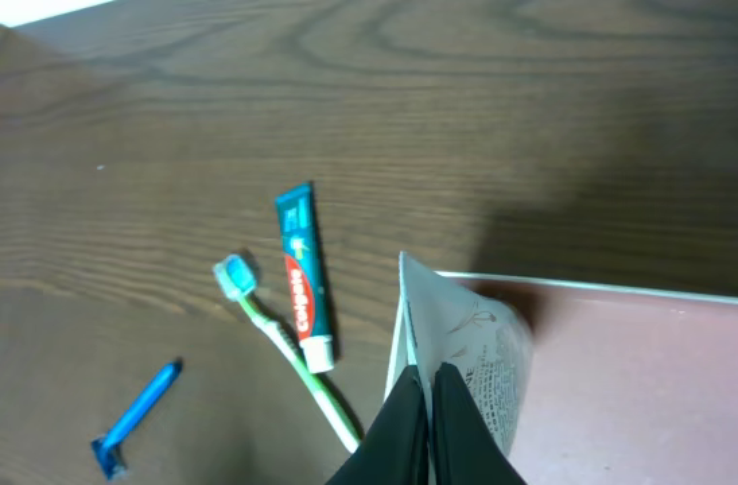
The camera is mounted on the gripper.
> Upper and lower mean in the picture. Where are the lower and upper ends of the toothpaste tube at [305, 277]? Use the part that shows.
[321, 372] and [290, 184]
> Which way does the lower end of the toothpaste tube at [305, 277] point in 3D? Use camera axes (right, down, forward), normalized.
x=0.20, y=0.90, z=-0.38
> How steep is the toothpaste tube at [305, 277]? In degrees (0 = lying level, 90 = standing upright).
4°.
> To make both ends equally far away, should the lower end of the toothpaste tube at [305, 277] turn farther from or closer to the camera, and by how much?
Turn it 20° farther from the camera.
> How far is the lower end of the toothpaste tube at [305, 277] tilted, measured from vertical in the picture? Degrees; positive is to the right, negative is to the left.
9
